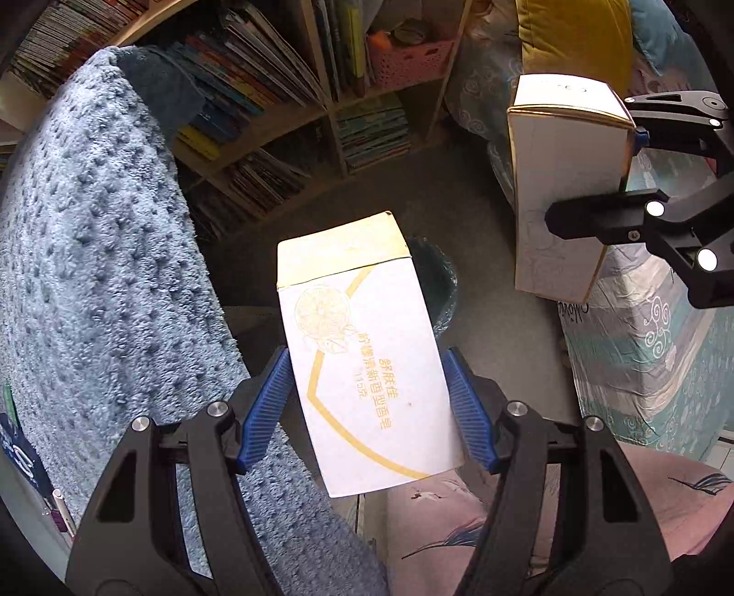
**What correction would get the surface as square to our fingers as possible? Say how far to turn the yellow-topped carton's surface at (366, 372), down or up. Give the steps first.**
Normal (right, down, forward): [-0.04, -0.22, -0.97]
Fingers: [-0.01, -0.30, 0.95]
Result: turn it down by 30 degrees

